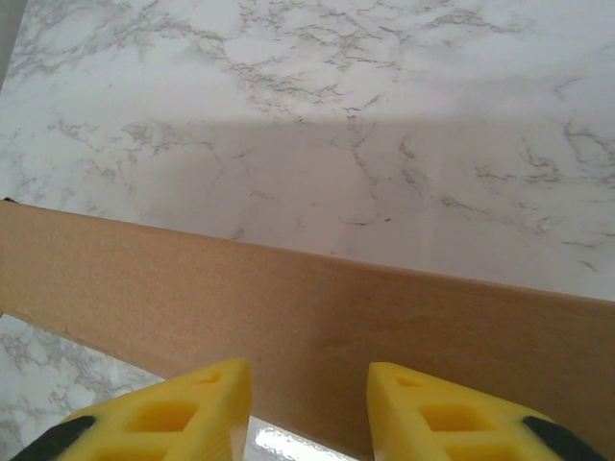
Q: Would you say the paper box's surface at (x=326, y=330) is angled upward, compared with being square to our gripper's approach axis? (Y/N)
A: Y
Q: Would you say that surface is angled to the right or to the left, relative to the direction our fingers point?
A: to the left
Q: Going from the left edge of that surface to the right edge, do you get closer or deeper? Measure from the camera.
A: closer
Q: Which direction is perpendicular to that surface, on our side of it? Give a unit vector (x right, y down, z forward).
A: [-0.38, -0.25, -0.89]
